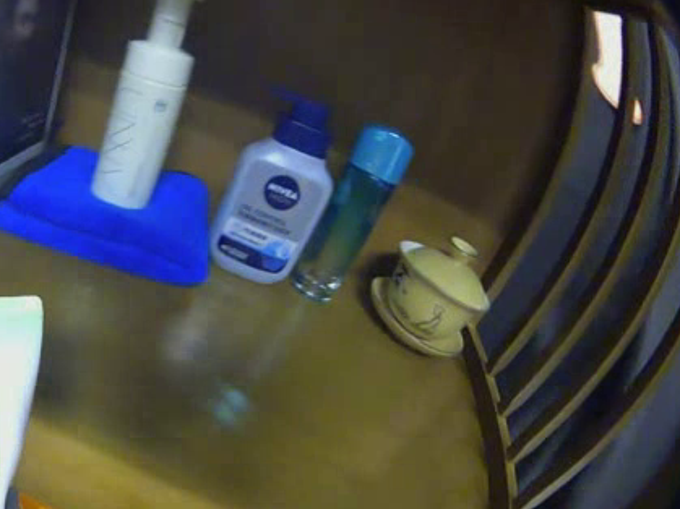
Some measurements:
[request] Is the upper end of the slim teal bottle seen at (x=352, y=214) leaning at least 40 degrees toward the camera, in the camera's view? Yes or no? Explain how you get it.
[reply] Ends: upper (x=390, y=127); lower (x=303, y=298)
Axis, lower to upper (right, down, forward): (0.45, -0.79, -0.42)
Result: No
